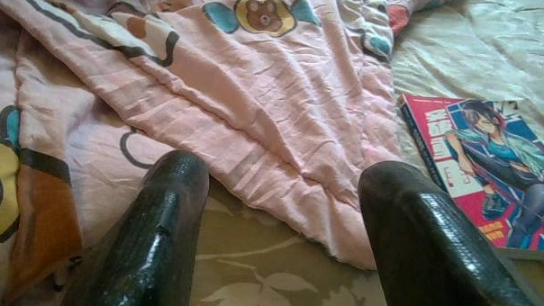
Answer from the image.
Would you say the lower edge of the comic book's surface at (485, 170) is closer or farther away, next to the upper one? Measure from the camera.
Closer.
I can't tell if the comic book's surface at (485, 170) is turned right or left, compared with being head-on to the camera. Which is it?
Right.
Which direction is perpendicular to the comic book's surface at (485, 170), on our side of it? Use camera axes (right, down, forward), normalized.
x=0.14, y=-0.69, z=-0.71
